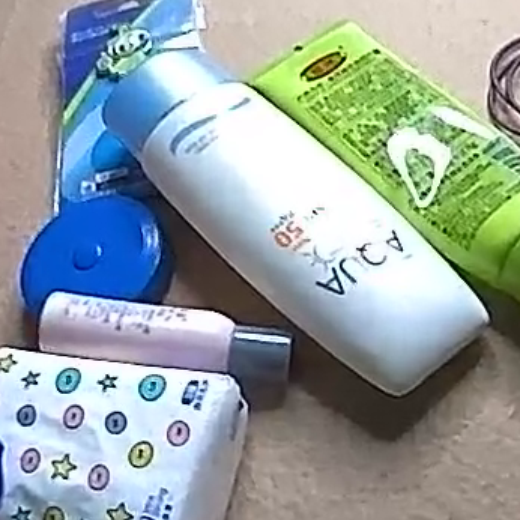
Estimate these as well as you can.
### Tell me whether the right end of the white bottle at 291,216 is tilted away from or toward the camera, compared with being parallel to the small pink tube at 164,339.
toward

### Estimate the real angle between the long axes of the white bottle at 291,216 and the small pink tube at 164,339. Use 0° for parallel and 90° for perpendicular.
44°

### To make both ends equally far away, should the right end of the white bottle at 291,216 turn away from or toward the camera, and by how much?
turn it away from the camera by 33°

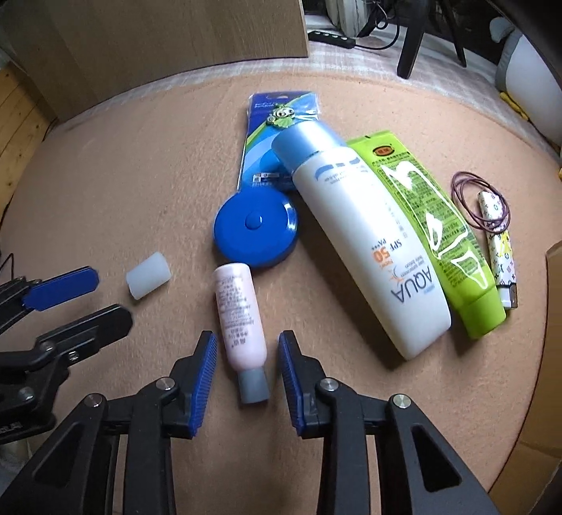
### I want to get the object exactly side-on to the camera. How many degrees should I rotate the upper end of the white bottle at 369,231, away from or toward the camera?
turn it toward the camera by 13°

